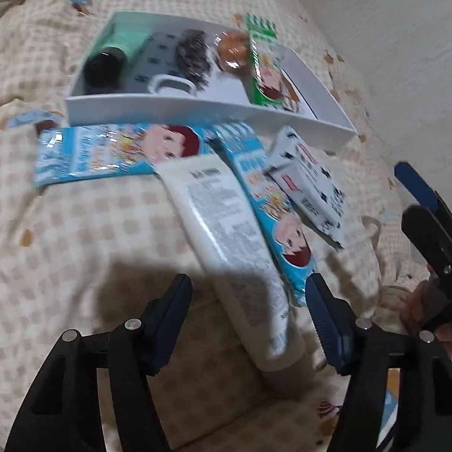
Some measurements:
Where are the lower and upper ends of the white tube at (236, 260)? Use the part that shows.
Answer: (289, 367) and (187, 151)
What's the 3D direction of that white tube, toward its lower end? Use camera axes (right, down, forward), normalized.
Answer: [0.41, 0.90, -0.12]
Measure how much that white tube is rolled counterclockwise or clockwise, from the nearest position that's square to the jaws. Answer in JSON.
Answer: {"direction": "counterclockwise", "degrees": 27}
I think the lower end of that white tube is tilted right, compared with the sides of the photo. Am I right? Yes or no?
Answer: yes
